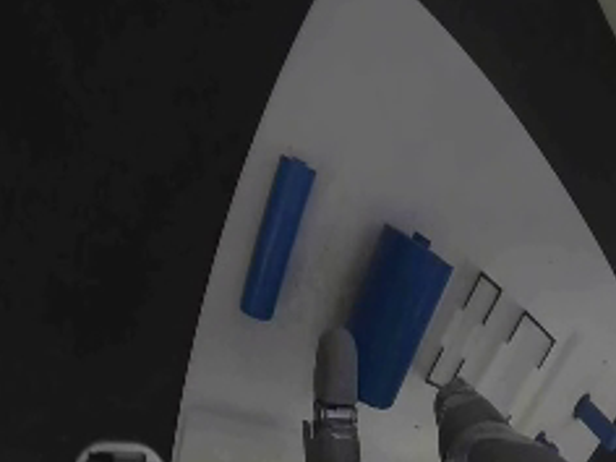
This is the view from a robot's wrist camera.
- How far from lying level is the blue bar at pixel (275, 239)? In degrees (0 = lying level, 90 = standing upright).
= 2°
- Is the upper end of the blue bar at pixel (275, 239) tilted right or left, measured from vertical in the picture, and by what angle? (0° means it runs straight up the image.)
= 17° right
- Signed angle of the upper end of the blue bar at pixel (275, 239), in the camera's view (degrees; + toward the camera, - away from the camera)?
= 10
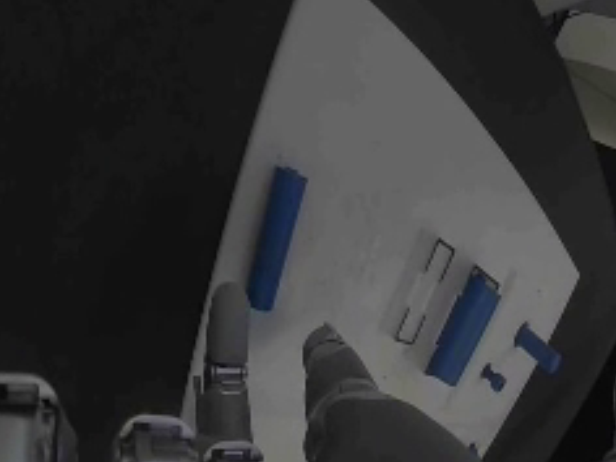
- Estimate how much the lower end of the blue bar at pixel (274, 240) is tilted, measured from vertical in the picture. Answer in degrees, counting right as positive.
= -15
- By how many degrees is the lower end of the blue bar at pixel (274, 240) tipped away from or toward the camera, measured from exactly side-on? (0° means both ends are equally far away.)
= 10° away from the camera
